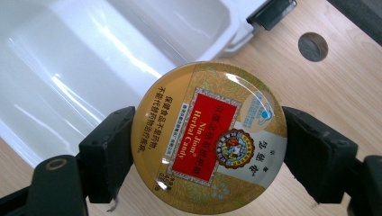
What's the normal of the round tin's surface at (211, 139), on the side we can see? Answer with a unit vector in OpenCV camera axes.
(0.02, 0.09, -1.00)
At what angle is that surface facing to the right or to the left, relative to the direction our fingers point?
right by 1 deg
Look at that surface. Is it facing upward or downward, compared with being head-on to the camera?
down
